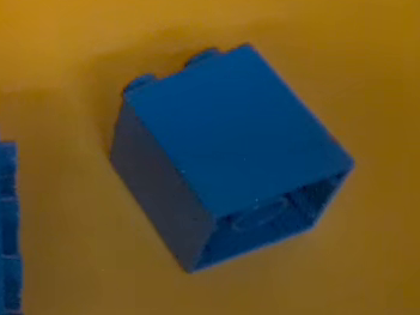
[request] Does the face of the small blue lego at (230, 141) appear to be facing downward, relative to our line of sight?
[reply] No
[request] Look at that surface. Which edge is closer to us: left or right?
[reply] The left edge
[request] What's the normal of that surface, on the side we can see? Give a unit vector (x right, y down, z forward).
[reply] x=0.15, y=-0.49, z=-0.86
